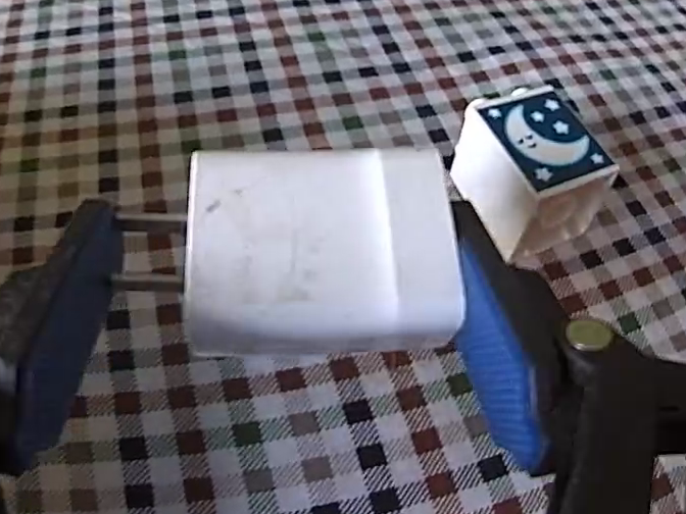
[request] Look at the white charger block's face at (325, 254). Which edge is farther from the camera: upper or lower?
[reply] Upper.
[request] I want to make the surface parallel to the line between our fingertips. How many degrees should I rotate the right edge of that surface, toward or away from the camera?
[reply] Turn it 1 degree away from the camera.
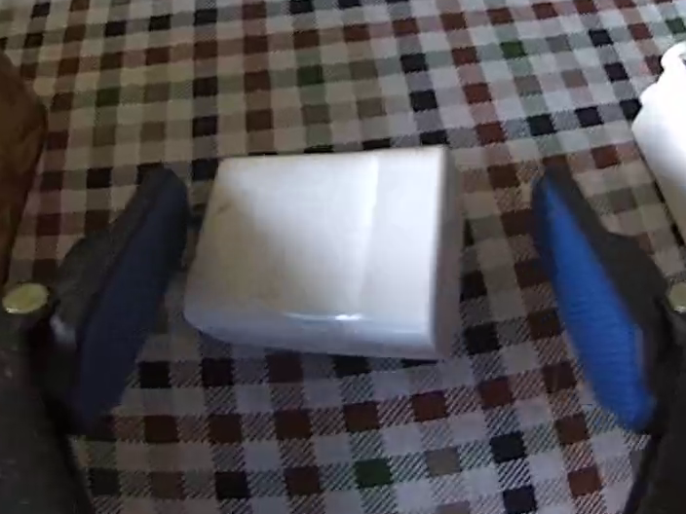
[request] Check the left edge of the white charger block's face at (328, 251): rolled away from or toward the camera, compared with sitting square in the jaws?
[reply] Away.
